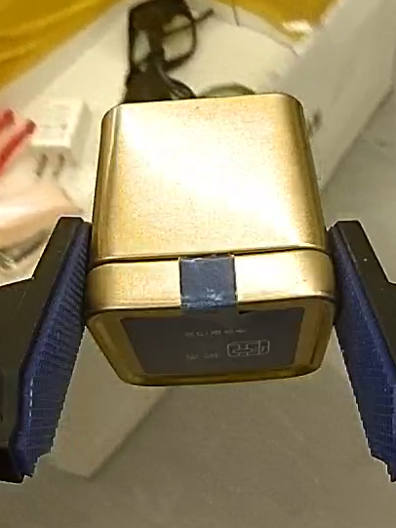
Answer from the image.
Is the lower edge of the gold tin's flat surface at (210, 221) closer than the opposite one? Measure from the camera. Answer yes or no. yes
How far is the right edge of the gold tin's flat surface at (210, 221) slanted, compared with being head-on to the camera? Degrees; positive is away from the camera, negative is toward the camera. -6
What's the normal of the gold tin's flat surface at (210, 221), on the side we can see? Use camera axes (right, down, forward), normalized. [-0.11, -0.40, -0.91]
